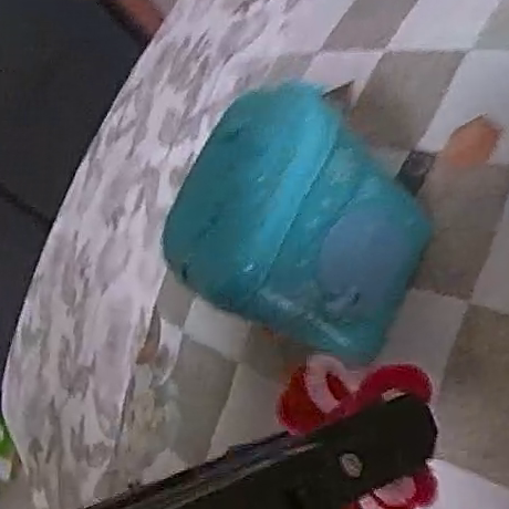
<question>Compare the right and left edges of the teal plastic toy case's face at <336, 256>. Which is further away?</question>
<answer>the right edge</answer>
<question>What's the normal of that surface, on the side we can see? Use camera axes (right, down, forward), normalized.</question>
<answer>(0.53, 0.29, -0.80)</answer>
